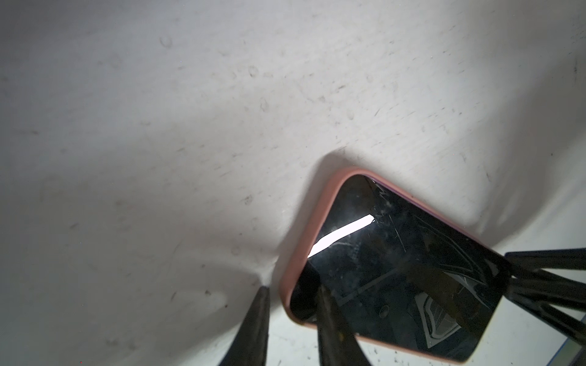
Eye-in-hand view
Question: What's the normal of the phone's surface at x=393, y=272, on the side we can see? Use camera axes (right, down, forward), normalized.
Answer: [0.27, 0.18, -0.95]

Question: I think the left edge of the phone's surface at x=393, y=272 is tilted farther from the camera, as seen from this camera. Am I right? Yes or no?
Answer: No

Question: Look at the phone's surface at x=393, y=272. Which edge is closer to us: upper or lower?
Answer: Upper

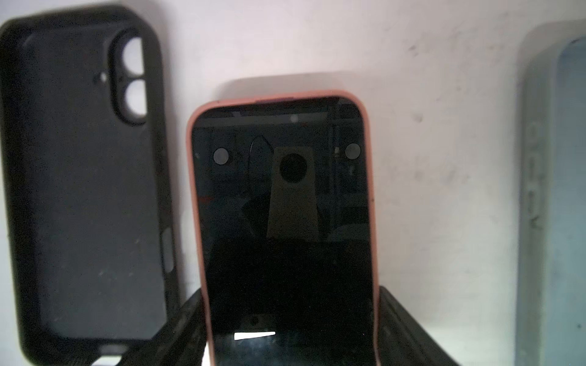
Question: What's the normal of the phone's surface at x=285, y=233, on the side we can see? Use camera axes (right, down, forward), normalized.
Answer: [-0.02, 0.10, -0.99]

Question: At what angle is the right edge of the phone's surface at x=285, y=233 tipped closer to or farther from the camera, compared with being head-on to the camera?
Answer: 3° closer

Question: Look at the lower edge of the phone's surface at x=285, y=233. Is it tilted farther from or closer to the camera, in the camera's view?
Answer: Farther

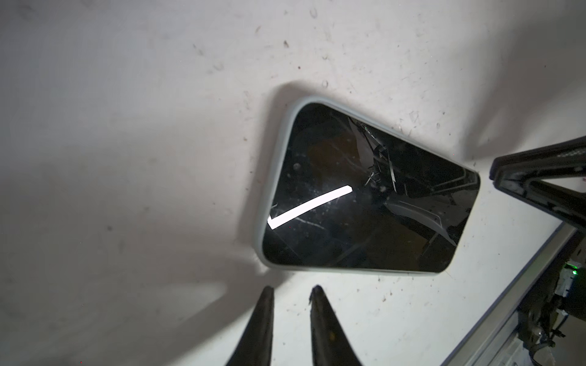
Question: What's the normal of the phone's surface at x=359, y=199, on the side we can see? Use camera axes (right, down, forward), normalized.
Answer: [0.38, 0.20, -0.90]

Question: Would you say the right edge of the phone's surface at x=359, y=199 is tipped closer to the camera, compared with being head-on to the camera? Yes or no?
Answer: No

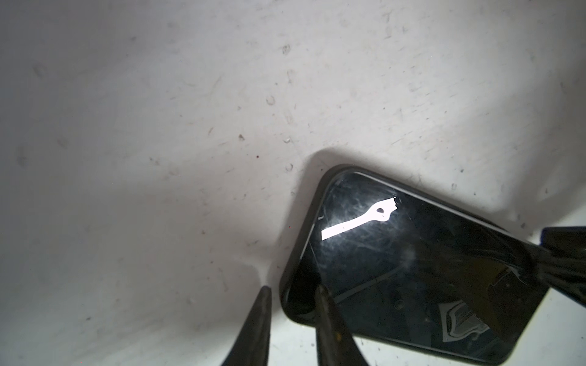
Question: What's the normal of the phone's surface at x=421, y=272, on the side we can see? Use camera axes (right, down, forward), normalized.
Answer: [0.17, 0.18, -0.97]

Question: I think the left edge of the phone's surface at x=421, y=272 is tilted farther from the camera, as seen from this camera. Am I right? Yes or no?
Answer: No

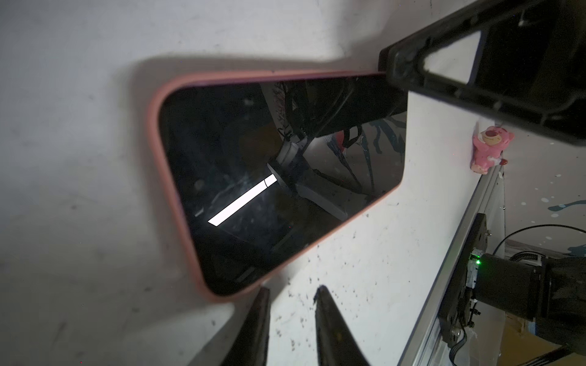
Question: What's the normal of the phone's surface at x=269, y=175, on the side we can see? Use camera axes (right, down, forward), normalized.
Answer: [0.62, 0.17, -0.77]

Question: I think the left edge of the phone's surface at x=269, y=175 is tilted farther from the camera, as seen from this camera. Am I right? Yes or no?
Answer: No

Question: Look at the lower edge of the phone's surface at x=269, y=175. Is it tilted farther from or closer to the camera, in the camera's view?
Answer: Farther

